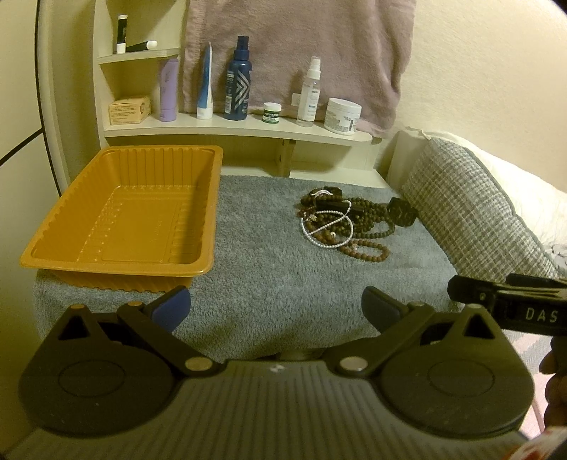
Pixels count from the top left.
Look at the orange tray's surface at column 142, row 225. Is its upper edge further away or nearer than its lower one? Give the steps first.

Normal (right, down, forward): (0.16, -0.74, -0.65)
Result: Further away.

